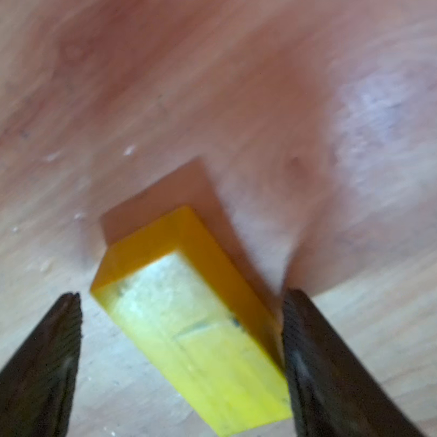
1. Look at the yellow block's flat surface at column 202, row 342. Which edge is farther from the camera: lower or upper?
lower
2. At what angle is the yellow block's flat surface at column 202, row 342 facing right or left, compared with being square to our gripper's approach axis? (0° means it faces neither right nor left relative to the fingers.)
left by 6 degrees
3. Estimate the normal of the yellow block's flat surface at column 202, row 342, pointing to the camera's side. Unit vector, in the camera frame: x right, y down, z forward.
x=-0.03, y=0.62, z=-0.78
